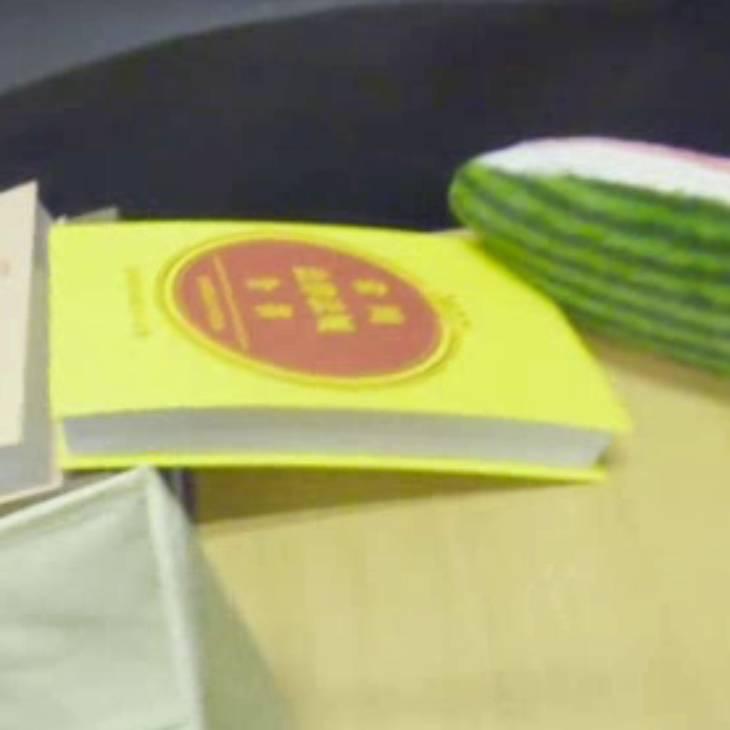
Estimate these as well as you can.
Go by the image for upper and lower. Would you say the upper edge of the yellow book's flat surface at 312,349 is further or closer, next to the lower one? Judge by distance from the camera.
further

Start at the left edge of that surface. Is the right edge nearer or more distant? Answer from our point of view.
more distant

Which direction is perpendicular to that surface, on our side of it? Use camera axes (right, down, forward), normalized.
(0.19, -0.78, -0.60)

